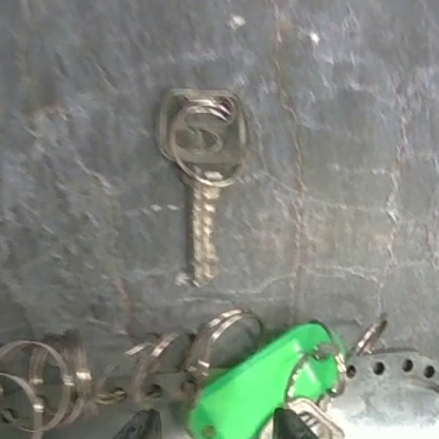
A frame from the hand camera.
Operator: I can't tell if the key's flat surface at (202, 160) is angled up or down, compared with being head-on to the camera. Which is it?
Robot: up
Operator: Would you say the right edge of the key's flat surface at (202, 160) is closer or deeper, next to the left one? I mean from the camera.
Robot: deeper
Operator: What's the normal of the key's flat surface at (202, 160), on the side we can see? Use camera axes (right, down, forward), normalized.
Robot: (0.24, -0.09, -0.97)
